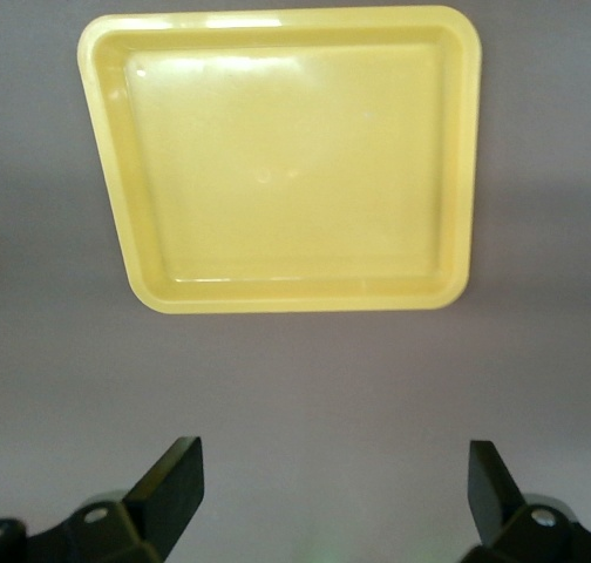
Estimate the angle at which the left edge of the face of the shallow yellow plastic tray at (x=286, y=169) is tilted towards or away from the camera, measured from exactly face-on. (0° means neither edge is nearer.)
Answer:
10° away from the camera
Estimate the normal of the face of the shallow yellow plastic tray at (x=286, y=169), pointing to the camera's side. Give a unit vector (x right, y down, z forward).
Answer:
(-0.15, 0.36, -0.92)
